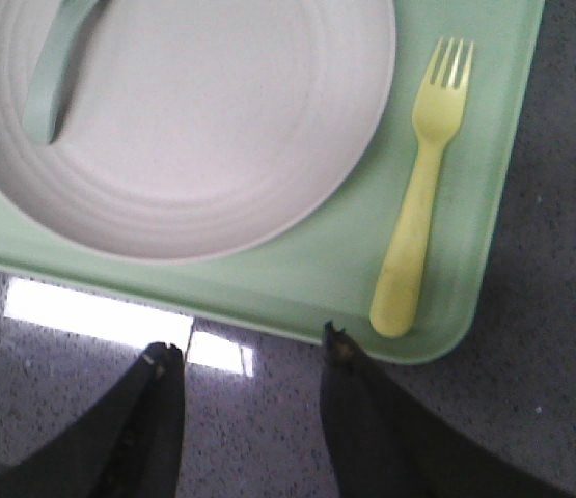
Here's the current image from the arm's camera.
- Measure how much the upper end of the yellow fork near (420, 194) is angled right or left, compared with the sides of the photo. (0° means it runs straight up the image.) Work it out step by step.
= Ends: upper (455, 39); lower (388, 337)
Result: Right by 12 degrees.
